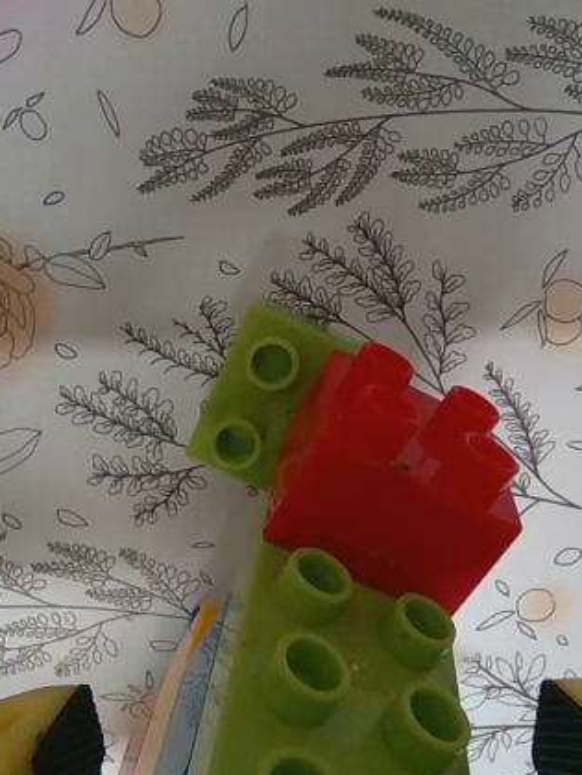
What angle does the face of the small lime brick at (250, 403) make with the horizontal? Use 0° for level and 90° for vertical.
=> 8°
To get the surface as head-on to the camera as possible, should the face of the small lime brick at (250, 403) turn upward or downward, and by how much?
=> turn it 6° upward
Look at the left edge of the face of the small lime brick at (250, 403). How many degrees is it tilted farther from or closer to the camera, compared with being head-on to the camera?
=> 6° farther from the camera
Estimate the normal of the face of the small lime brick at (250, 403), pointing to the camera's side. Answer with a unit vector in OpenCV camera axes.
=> x=-0.06, y=0.09, z=-0.99
